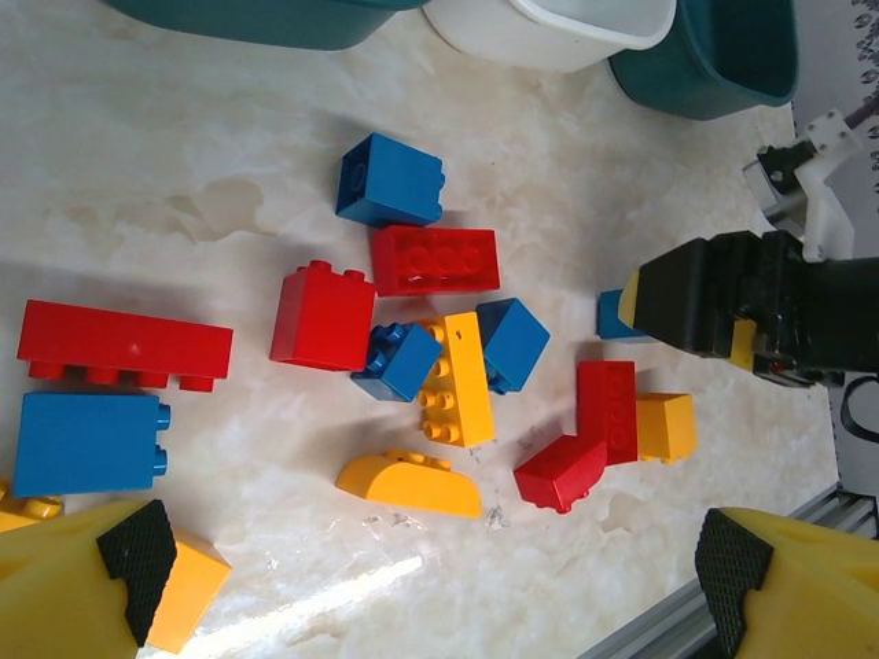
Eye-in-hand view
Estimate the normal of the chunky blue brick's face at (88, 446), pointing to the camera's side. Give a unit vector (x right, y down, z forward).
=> x=0.57, y=-0.08, z=-0.82
